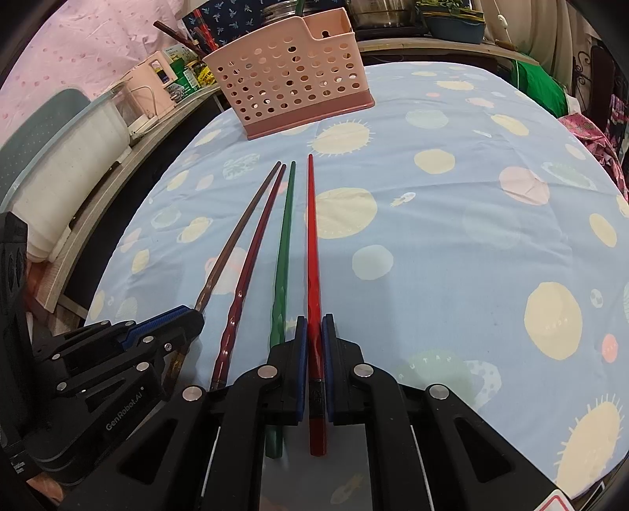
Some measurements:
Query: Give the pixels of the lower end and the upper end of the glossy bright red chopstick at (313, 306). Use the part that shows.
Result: (318, 456) and (310, 154)
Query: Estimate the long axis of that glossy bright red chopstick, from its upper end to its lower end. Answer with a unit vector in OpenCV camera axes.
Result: x=0.02, y=0.78, z=-0.63
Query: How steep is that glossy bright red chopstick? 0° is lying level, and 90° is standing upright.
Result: 3 degrees.
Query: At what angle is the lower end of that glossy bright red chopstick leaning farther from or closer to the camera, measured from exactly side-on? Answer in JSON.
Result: {"direction": "closer", "degrees": 42}
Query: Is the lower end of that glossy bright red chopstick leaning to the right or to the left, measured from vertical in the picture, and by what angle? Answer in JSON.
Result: {"direction": "right", "degrees": 2}
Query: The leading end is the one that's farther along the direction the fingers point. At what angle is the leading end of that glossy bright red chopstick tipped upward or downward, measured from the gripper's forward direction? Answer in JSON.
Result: {"direction": "up", "degrees": 38}
